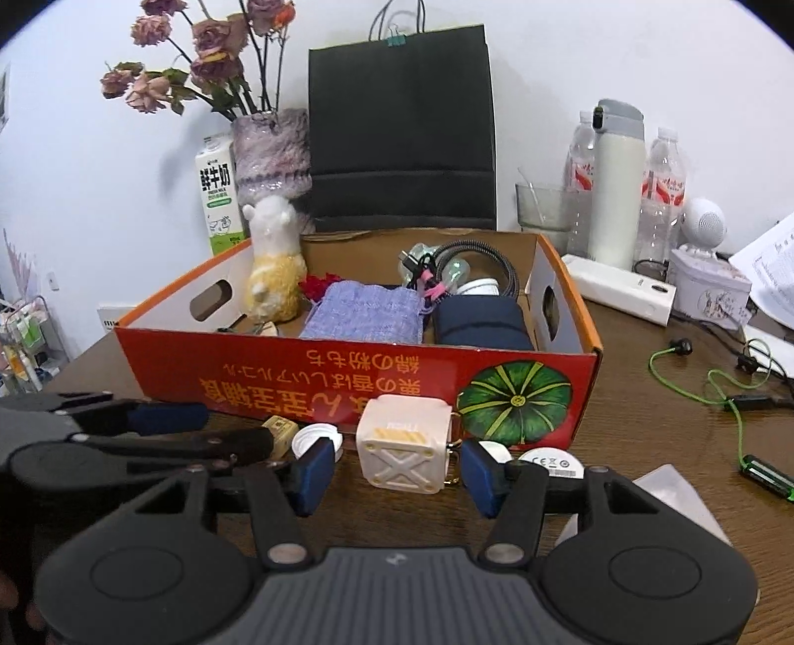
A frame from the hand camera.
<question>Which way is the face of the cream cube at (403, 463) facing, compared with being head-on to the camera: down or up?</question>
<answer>down</answer>
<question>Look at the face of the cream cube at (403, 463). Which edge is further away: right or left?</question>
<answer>left</answer>
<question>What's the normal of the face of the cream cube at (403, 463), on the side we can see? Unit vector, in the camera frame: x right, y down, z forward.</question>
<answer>x=-0.21, y=0.47, z=-0.86</answer>
